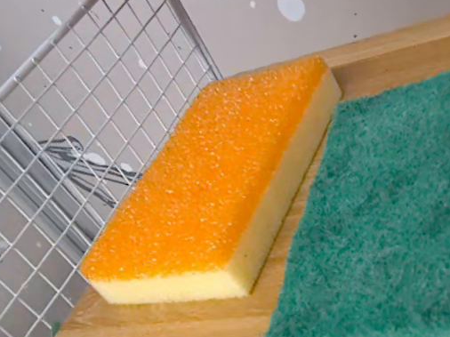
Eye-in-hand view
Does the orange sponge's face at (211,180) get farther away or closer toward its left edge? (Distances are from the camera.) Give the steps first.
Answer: Normal (right, down, forward): (-0.52, -0.73, -0.43)
Result: Farther away
